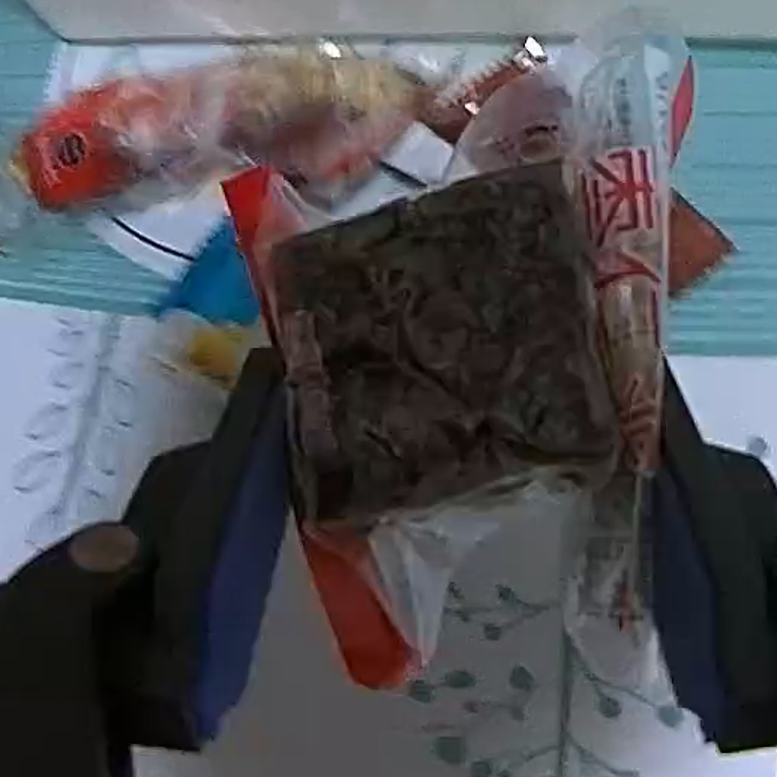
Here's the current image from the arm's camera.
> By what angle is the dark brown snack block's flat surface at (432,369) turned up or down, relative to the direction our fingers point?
Up by 44 degrees
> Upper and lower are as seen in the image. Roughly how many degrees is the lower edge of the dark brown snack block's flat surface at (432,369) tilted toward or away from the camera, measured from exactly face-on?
Toward the camera by 14 degrees
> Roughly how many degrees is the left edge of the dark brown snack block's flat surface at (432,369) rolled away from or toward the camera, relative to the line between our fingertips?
Away from the camera by 3 degrees
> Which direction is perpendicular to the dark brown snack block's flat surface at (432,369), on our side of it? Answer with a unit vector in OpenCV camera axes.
x=-0.11, y=-0.22, z=-0.97
